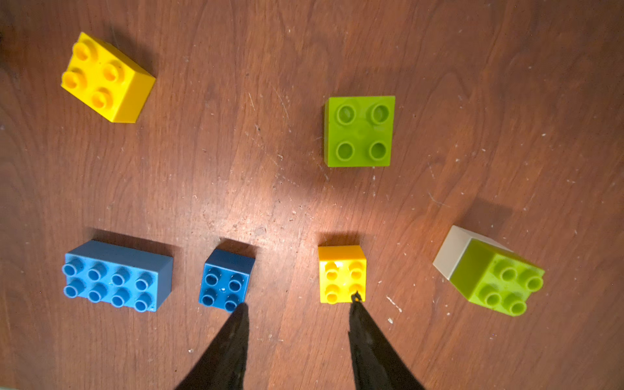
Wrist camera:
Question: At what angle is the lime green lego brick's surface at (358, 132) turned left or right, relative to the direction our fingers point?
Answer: 1° left

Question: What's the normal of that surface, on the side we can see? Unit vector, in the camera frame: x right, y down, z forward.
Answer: [0.00, 0.27, -0.96]

